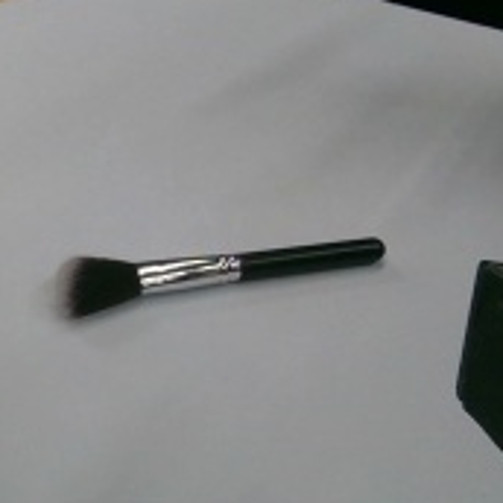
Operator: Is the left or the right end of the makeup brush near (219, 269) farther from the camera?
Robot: right
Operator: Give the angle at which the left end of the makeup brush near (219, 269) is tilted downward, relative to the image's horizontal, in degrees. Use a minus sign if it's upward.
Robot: 7
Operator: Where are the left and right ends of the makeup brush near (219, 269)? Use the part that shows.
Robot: (62, 288) and (384, 250)
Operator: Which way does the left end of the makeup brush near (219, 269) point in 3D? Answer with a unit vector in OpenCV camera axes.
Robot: (-0.92, 0.10, -0.39)
